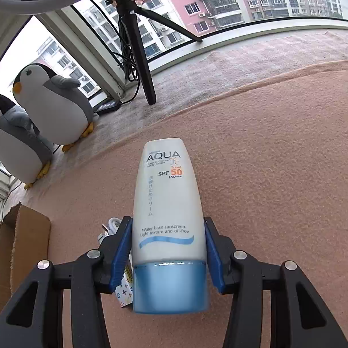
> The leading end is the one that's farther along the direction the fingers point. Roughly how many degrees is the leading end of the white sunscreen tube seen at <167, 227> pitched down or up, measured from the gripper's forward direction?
Up by 38 deg
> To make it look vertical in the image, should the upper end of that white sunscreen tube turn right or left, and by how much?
Turn it right by 1 deg
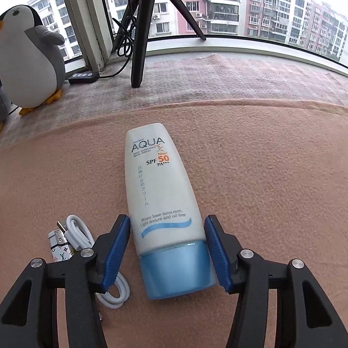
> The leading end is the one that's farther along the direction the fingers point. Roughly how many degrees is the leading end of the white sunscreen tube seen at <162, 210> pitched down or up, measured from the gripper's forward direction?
Up by 41 deg
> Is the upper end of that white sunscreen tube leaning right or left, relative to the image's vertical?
Left
